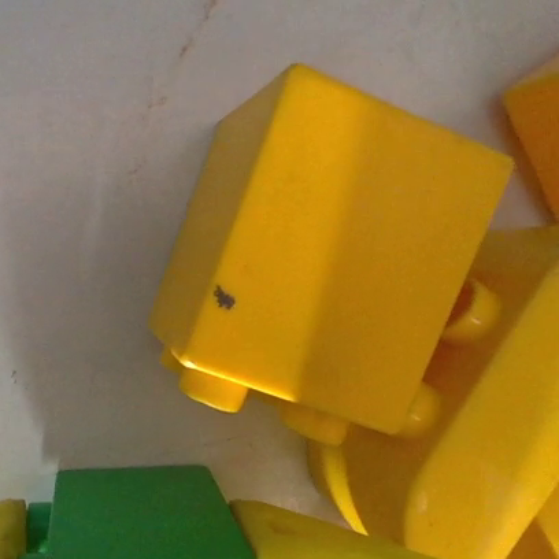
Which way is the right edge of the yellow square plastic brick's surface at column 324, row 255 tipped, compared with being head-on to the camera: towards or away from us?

away

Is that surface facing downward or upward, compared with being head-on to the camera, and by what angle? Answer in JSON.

{"direction": "down", "degrees": 2}

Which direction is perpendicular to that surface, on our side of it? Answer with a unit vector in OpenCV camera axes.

(0.35, 0.07, -0.93)

